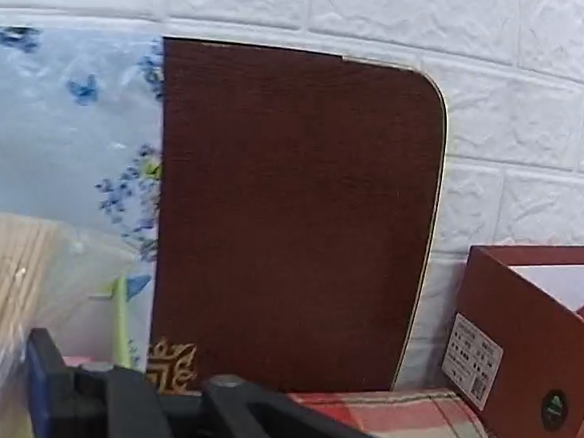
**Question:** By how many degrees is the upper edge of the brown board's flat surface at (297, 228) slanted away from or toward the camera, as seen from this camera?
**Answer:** 17 degrees toward.

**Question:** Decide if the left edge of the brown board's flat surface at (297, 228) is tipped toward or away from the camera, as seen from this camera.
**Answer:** Toward.

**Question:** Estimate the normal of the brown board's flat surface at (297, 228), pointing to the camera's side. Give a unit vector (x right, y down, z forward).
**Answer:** [0.29, 0.26, -0.92]

